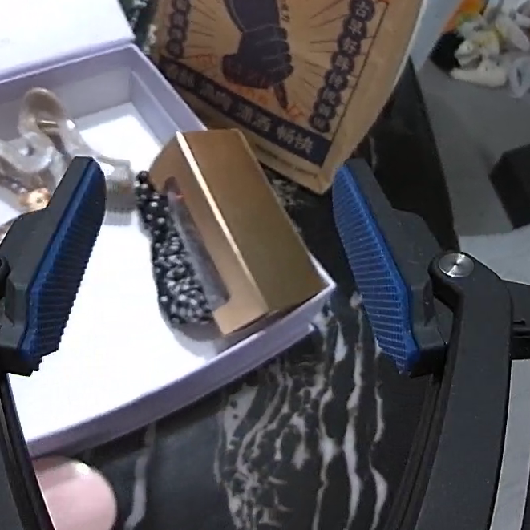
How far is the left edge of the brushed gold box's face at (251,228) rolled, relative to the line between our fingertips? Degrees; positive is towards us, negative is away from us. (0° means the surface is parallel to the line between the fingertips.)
32
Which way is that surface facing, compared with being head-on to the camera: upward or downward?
up
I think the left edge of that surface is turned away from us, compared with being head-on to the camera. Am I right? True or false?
false
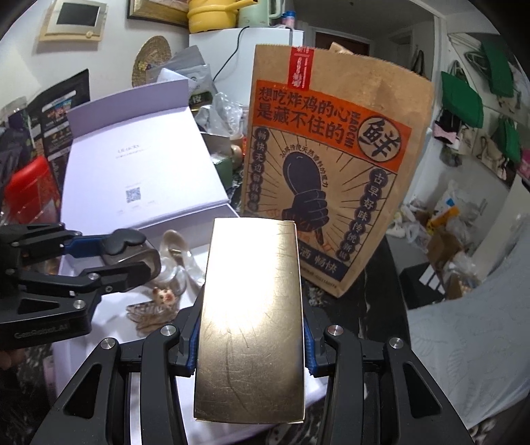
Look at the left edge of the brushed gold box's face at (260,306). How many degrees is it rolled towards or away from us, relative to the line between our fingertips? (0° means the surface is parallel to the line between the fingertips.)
1 degree away
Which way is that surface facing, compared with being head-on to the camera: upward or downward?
up
